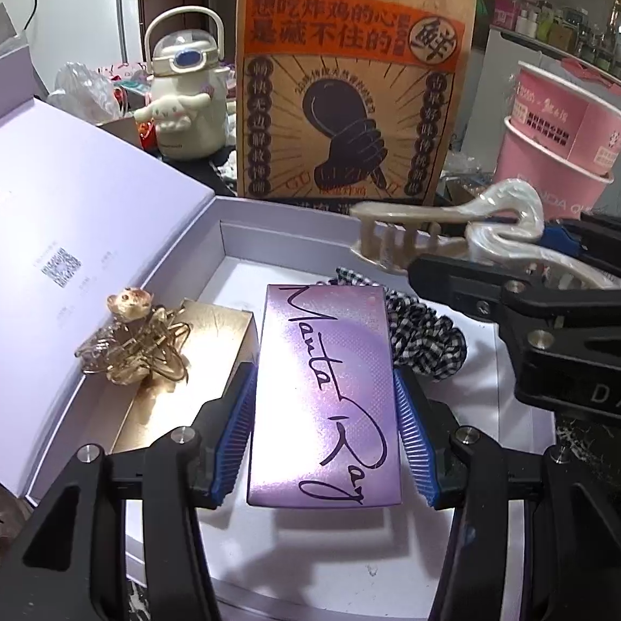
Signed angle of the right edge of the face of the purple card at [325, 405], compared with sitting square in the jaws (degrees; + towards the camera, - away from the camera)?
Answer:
-2
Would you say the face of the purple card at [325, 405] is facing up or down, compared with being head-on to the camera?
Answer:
up
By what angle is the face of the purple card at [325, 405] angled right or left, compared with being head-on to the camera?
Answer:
3° right
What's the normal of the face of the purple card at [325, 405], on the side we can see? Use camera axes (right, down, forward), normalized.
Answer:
(0.02, -0.54, -0.84)
